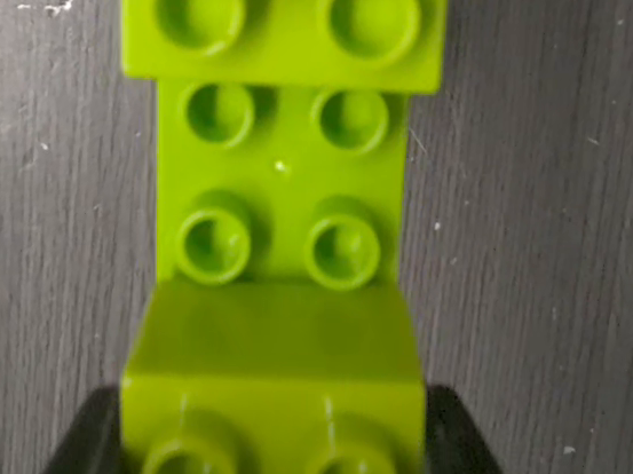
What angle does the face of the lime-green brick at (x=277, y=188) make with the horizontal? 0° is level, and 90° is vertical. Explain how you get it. Normal (right, down, forward): (0.04, 0.44, -0.90)
Up: (0.00, 0.45, -0.89)
Result: 2 deg
